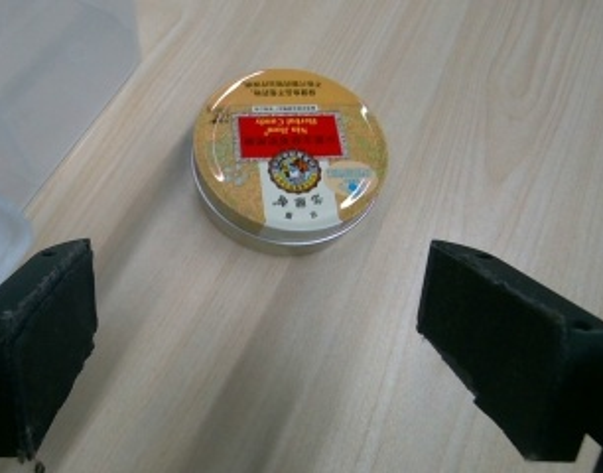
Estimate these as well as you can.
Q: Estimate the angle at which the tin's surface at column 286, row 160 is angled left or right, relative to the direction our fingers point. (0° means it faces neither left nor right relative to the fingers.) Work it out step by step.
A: Normal (right, down, forward): (0.21, -0.40, -0.89)
Fingers: (-0.18, -0.30, 0.94)
Result: right by 3°
